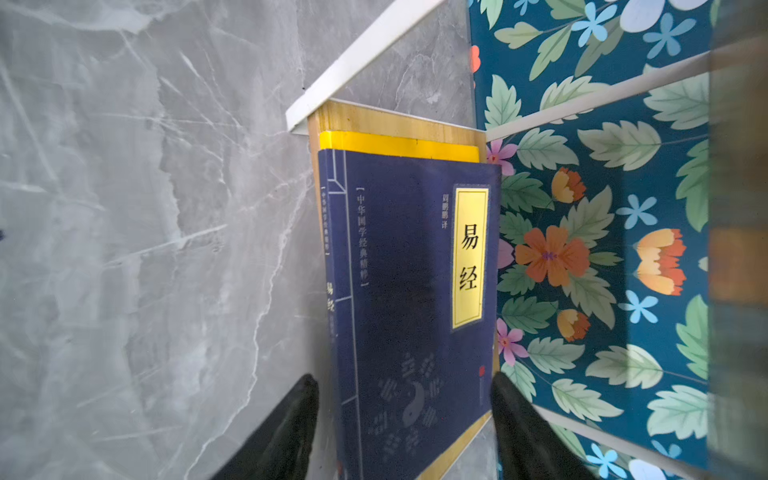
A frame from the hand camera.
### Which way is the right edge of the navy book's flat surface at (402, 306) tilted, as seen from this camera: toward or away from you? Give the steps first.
Normal (right, down, forward): x=0.58, y=0.06, z=-0.81
Result: away from me

